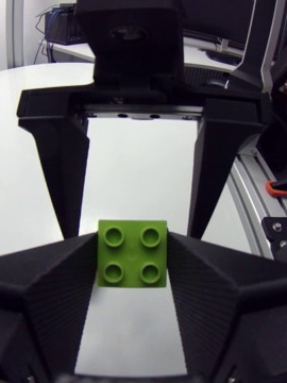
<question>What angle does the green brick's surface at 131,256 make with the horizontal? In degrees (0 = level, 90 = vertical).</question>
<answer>36 degrees</answer>
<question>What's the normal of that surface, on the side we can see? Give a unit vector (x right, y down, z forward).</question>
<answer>x=0.02, y=-0.19, z=-0.98</answer>
